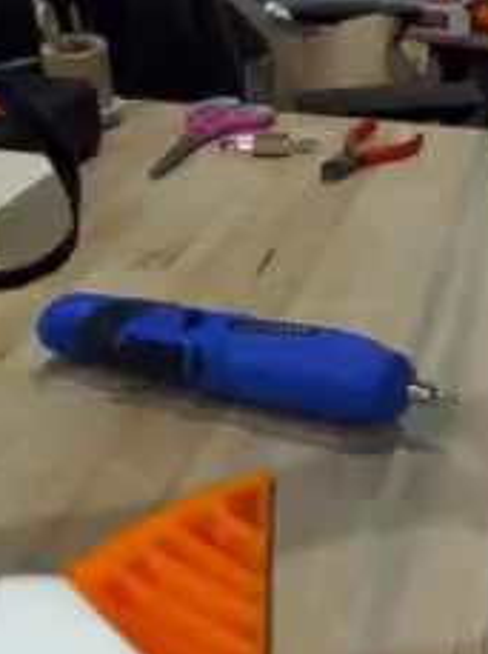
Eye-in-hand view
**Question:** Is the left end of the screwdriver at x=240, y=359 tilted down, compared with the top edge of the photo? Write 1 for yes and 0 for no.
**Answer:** 0

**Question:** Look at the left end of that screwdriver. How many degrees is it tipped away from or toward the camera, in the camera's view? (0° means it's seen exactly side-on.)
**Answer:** 24 degrees away.

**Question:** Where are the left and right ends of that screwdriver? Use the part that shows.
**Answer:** x=38, y=319 and x=440, y=399

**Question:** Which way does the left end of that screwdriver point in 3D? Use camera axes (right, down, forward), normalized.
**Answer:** (-0.90, -0.17, 0.40)

